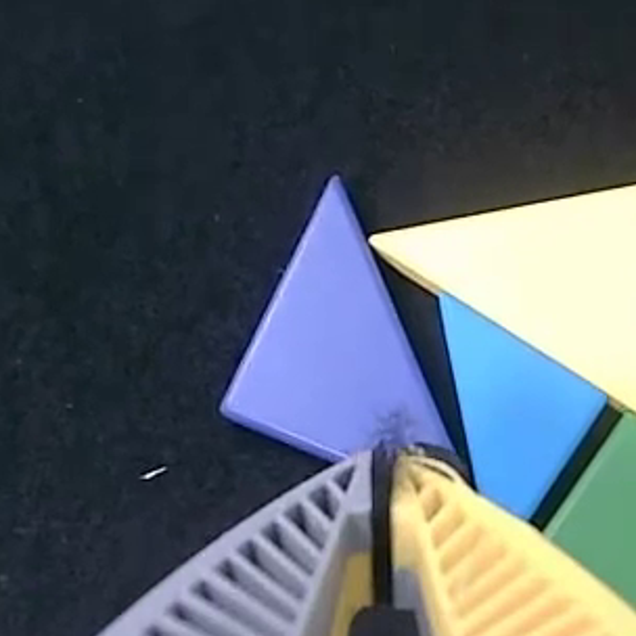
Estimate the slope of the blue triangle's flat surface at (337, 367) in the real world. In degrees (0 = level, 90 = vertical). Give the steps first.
Normal (right, down, forward): x=-0.20, y=-0.34, z=-0.92
Up: x=-0.17, y=-0.32, z=-0.93
Result: 2 deg
